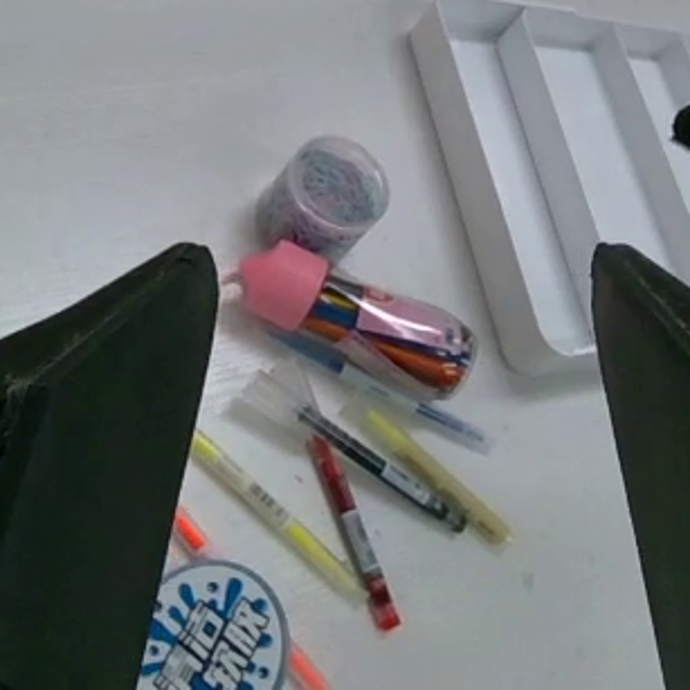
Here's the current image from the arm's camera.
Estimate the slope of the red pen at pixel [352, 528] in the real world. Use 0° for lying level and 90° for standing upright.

1 degree

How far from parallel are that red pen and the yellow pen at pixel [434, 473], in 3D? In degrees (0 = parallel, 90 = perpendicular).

30 degrees

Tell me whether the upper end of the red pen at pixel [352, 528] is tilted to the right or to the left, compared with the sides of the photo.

left

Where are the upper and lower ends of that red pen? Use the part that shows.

[316, 434] and [392, 629]

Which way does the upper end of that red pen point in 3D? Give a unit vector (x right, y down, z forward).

(-0.39, -0.90, 0.18)

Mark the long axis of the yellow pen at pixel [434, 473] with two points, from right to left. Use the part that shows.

[510, 539] and [361, 409]

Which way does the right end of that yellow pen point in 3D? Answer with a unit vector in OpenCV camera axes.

(0.75, 0.65, 0.09)

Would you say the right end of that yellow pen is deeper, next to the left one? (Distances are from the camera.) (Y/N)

Y

